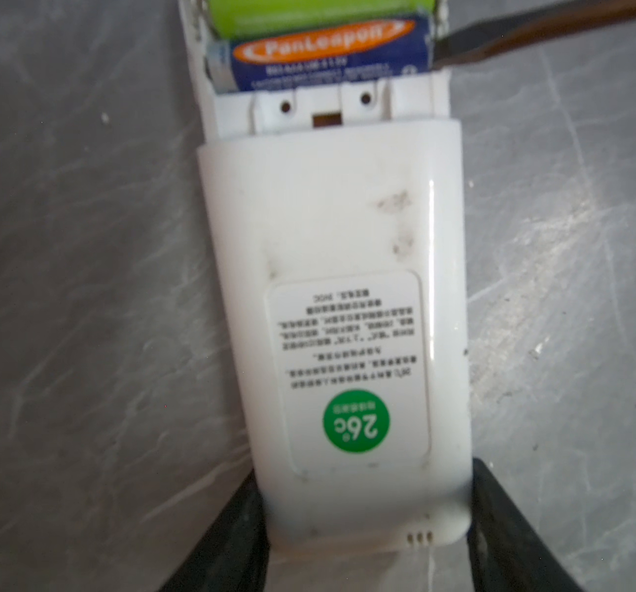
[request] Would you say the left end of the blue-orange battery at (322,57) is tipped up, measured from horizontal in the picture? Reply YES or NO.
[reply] NO
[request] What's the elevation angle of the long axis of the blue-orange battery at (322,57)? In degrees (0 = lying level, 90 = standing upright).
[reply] 2 degrees
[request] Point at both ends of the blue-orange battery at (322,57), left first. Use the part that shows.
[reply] (210,75) and (432,39)
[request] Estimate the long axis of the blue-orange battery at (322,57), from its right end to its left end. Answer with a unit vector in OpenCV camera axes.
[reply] (-0.97, 0.14, 0.18)
